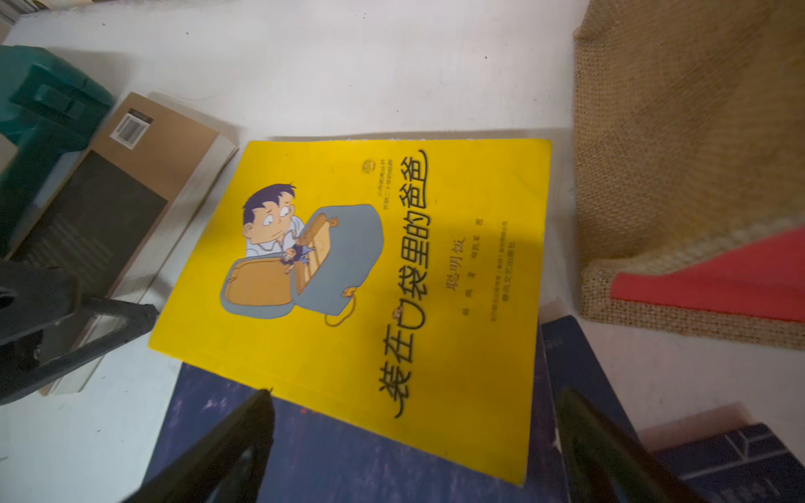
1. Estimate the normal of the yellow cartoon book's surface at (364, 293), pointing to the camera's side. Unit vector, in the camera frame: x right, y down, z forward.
x=-0.28, y=-0.35, z=-0.89
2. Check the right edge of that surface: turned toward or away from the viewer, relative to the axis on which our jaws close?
toward
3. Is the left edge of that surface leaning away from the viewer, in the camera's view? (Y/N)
Y
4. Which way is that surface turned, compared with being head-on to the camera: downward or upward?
up
